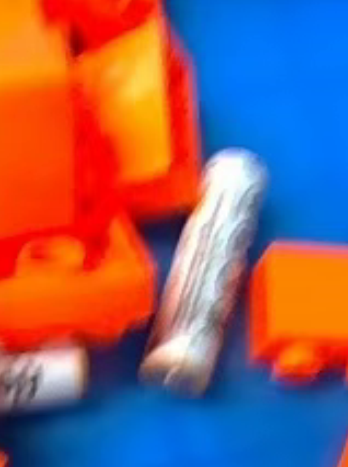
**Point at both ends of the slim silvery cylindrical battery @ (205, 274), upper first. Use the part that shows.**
(243, 150) and (170, 389)

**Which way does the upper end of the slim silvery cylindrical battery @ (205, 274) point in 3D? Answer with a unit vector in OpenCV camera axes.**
x=0.26, y=-0.81, z=0.52

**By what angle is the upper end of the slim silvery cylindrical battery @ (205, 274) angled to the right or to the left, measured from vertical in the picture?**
to the right by 17 degrees

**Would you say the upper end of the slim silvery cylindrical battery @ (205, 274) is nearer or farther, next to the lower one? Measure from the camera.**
farther

